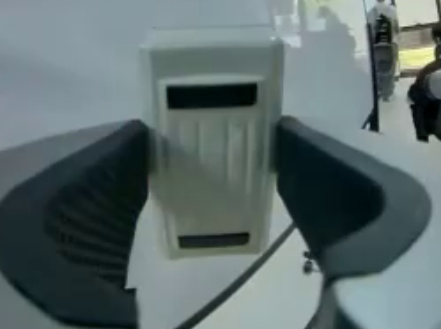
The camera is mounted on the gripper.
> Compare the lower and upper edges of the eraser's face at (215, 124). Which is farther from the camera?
The lower edge
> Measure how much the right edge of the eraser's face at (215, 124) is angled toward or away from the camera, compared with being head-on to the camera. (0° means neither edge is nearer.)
Away from the camera by 5°
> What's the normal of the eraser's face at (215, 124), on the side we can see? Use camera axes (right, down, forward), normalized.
[0.09, 0.59, -0.80]
